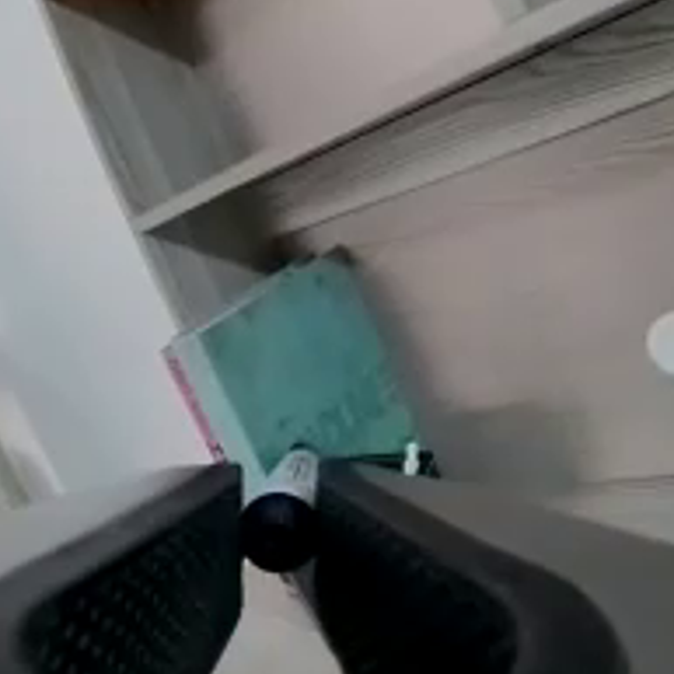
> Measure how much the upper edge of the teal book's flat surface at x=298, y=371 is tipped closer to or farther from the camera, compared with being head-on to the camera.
Farther by 5 degrees.
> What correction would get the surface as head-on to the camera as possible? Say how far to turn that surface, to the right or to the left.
Turn it left by 44 degrees.
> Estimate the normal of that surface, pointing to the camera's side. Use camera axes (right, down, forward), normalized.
(0.74, -0.11, -0.67)
